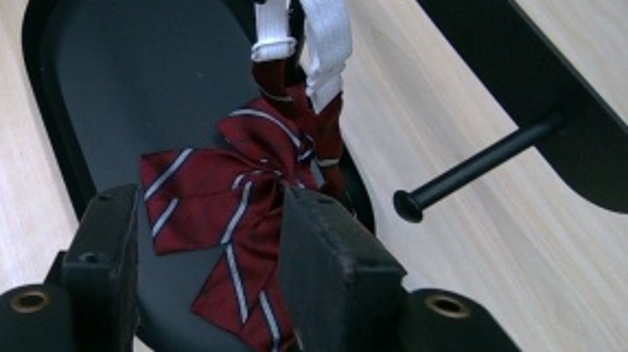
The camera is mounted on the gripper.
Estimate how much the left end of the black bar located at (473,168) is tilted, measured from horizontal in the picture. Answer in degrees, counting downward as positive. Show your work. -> Ends: left (398,212); right (562,115)
Result: 31
